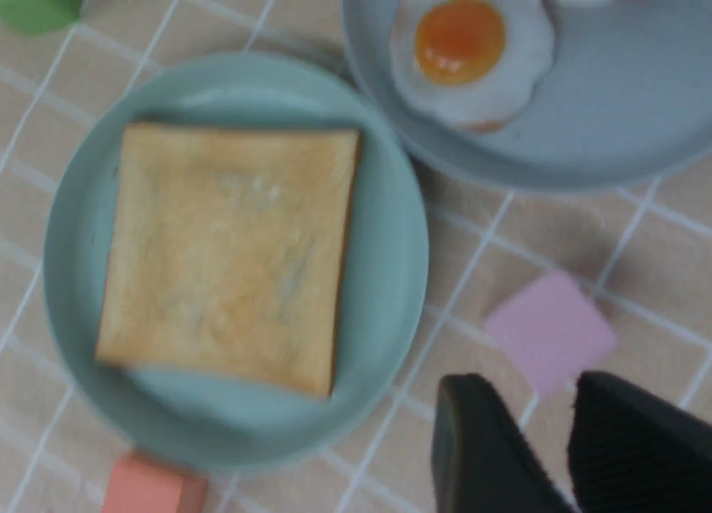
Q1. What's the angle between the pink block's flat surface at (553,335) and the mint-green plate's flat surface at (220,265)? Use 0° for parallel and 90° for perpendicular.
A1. 1 degree

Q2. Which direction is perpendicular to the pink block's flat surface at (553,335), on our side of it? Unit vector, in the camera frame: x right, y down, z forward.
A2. (-0.15, -0.11, -0.98)

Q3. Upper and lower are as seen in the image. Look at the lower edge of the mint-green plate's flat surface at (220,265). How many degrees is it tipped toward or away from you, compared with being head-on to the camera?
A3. Toward me by 6 degrees

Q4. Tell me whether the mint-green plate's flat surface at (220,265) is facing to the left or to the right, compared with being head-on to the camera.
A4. To the left

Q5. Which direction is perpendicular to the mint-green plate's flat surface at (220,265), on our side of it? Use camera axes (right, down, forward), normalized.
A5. (-0.15, -0.10, -0.98)

